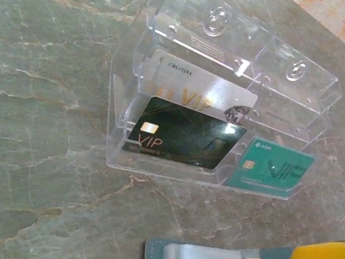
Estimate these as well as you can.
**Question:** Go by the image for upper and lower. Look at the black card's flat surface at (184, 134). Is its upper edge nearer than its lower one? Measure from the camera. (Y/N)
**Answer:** Y

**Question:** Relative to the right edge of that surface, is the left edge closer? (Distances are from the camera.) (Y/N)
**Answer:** Y

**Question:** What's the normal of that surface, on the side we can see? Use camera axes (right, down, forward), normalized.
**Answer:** x=0.17, y=0.66, z=-0.73

